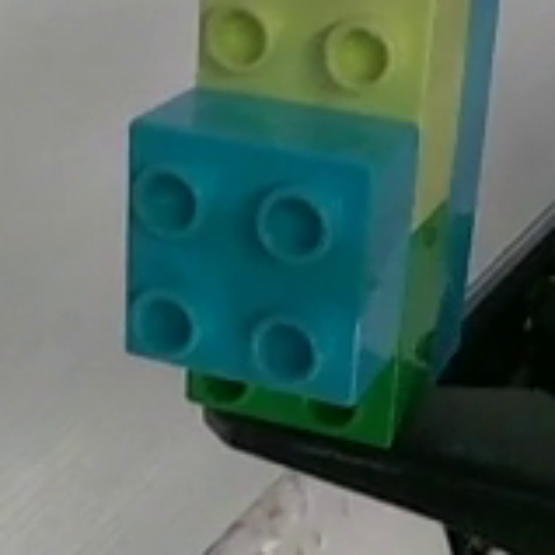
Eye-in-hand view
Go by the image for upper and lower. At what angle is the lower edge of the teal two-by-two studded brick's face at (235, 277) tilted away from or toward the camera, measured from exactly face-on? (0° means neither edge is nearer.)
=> 17° away from the camera.
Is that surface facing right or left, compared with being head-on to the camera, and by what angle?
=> 20° left.
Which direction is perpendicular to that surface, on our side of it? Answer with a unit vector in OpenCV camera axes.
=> [-0.30, 0.27, -0.91]
